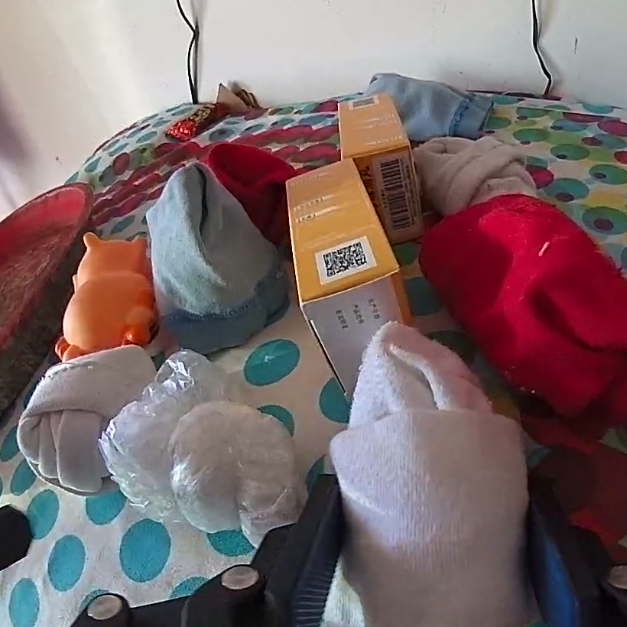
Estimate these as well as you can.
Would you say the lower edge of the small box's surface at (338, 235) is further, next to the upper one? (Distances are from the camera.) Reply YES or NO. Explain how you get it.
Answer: Normal (right, down, forward): [-0.34, -0.70, -0.63]
Result: NO
